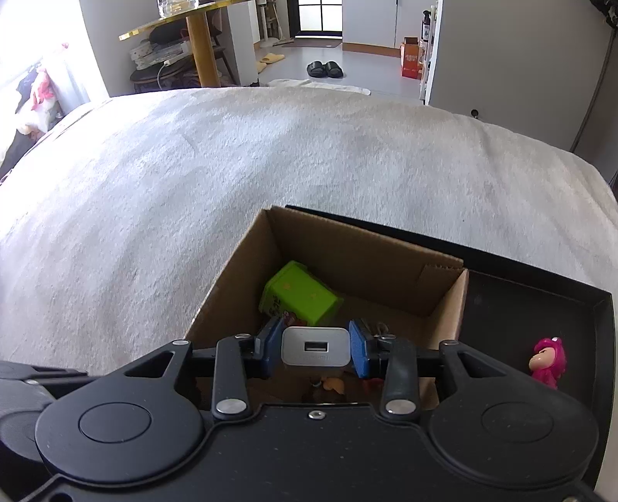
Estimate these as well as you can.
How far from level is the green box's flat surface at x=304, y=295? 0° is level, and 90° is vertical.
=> 8°
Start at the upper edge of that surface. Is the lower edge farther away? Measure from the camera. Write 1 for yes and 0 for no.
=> 0
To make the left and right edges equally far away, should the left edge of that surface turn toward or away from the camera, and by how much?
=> Turn it away from the camera by 1°
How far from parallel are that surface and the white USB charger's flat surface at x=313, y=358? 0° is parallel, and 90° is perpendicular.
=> 10°
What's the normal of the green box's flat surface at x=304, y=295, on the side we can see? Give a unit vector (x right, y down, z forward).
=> (0.03, -0.50, -0.87)
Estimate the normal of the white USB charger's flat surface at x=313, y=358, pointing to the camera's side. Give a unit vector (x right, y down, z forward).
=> (-0.04, -0.35, -0.94)
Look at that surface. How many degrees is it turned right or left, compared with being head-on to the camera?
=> Left by 2°
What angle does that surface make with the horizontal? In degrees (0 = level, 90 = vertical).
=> 16°
